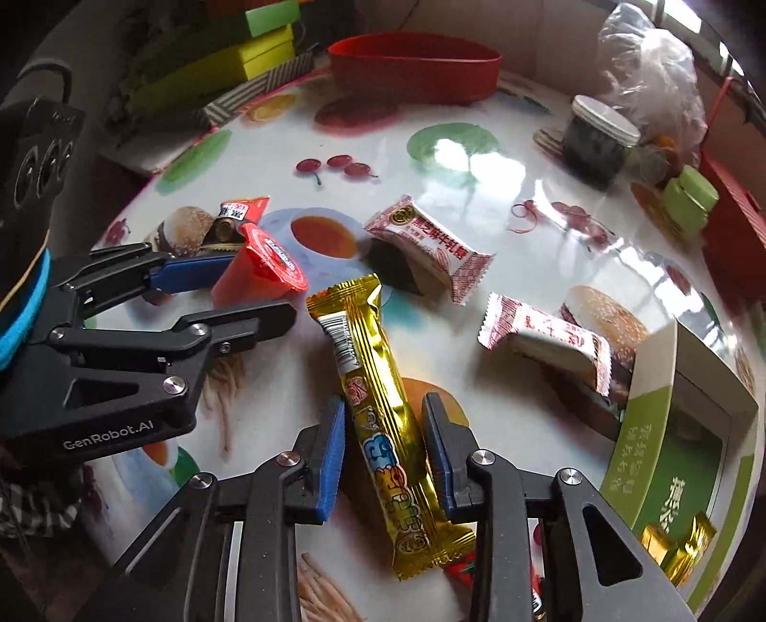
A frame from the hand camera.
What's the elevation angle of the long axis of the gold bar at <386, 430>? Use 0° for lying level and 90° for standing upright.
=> 1 degree.
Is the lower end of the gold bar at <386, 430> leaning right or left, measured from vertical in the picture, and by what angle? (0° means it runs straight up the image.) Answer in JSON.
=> {"direction": "right", "degrees": 18}
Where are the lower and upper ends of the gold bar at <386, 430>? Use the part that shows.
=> <435, 573> and <341, 282>
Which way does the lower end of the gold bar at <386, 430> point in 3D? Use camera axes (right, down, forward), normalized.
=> [0.30, 0.86, -0.41]
